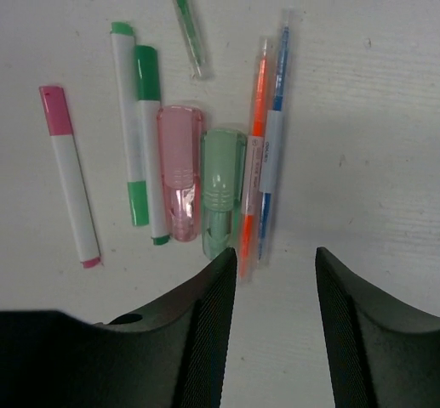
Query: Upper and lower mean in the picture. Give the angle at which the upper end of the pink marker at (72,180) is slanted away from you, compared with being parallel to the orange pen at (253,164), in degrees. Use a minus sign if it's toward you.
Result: 6
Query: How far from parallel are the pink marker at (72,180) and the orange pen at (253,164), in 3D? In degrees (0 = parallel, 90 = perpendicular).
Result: 12°
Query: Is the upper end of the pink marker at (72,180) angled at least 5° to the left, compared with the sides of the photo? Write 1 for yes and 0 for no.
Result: 1
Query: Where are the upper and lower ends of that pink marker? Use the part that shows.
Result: (48,86) and (93,266)
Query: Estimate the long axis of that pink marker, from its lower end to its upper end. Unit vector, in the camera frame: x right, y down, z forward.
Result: [-0.13, -0.97, -0.22]
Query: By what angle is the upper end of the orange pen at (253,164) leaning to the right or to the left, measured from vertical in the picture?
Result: right by 6°
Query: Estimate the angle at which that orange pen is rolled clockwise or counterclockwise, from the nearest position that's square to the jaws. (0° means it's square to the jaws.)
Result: CW by 8°
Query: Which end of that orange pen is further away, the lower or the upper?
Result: lower
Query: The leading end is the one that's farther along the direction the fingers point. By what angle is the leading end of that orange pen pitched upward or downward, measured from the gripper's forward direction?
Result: up by 54°
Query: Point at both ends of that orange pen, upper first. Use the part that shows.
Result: (266,38) and (242,280)
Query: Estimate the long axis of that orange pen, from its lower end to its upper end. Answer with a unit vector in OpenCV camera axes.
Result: [0.07, -0.96, -0.25]
